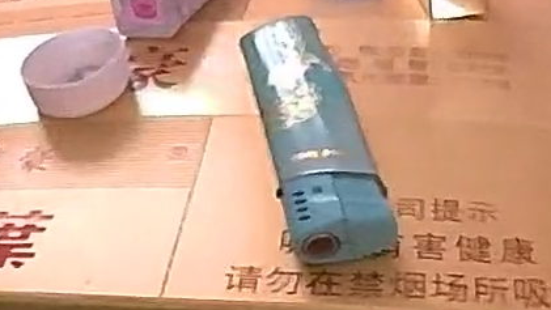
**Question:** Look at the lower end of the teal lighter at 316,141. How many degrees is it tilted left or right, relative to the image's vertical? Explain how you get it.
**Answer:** Ends: lower 346,265; upper 283,18
Result: right by 14 degrees

